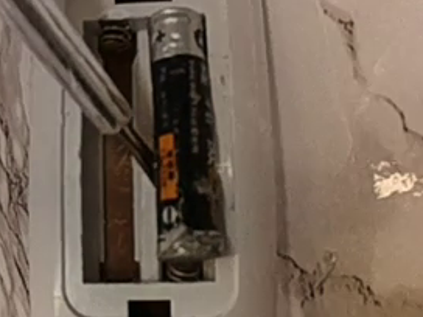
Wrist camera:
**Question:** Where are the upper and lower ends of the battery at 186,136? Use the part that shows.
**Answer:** 176,6 and 196,267

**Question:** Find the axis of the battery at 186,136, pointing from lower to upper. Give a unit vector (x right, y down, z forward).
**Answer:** [-0.08, -0.96, 0.25]

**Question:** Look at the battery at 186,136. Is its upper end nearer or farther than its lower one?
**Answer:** farther

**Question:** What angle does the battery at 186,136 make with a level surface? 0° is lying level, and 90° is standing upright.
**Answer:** 9°

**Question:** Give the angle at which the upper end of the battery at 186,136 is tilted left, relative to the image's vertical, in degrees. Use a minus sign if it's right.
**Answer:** 4

